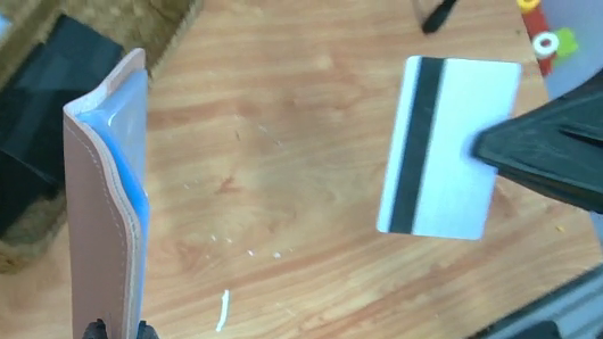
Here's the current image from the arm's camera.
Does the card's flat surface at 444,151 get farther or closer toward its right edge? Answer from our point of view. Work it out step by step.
Normal (right, down, forward): [0.27, 0.01, -0.96]
Result: Farther
